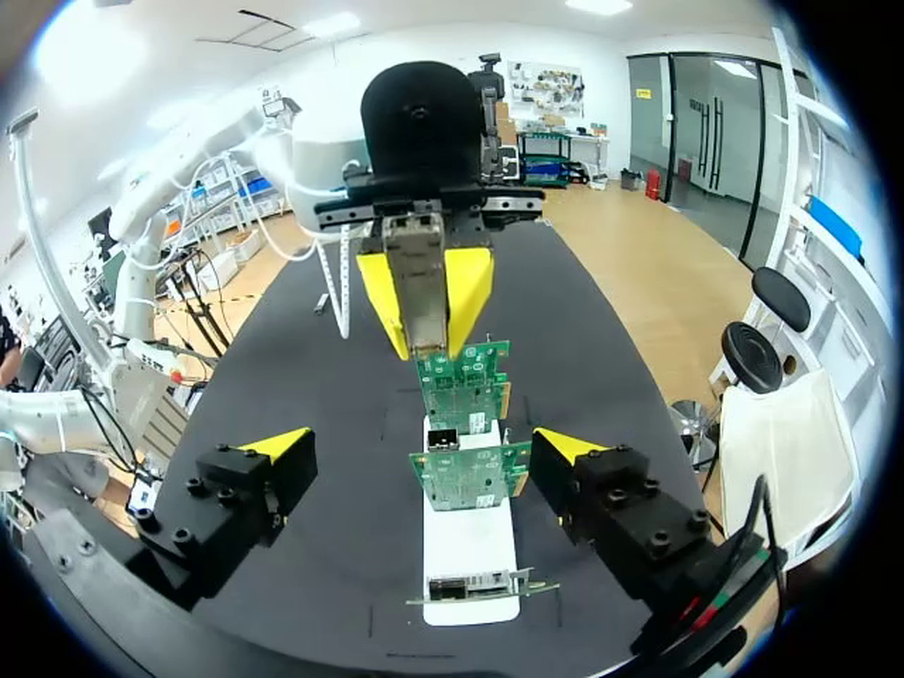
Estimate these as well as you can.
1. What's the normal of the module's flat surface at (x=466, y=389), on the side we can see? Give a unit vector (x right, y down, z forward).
x=0.09, y=0.67, z=-0.73
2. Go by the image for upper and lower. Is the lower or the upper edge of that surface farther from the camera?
the lower edge
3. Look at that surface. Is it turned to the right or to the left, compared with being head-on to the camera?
to the right
